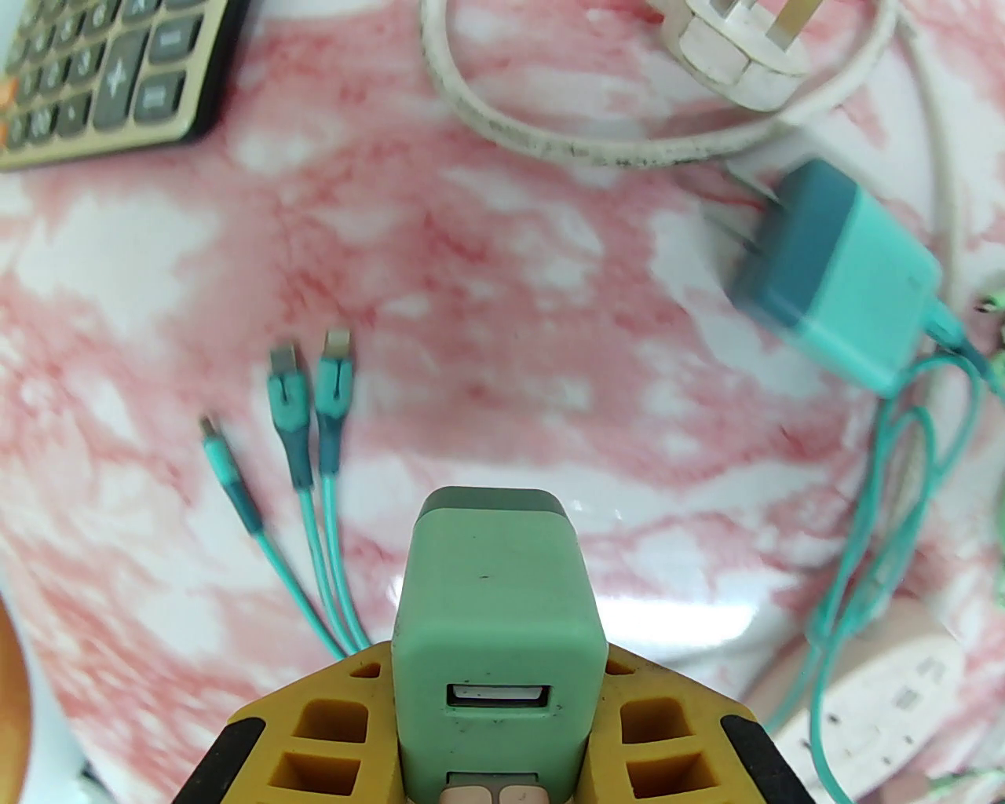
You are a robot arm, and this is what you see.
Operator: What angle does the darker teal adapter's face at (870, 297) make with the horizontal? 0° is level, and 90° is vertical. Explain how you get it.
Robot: Normal (right, down, forward): x=-0.07, y=0.22, z=-0.97
Up: x=-0.07, y=0.21, z=-0.97
Result: 1 degree.
